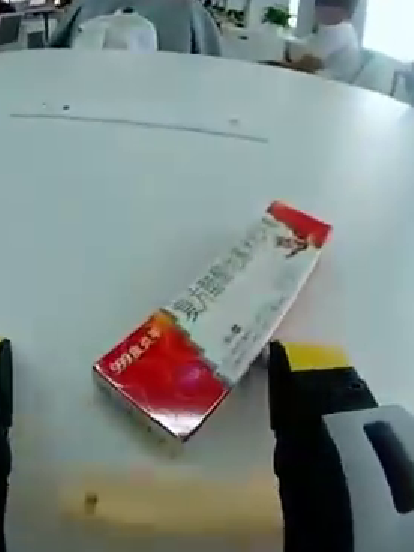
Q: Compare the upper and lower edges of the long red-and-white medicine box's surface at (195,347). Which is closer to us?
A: lower
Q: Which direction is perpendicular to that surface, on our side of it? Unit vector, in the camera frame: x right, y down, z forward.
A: (0.20, -0.67, -0.71)
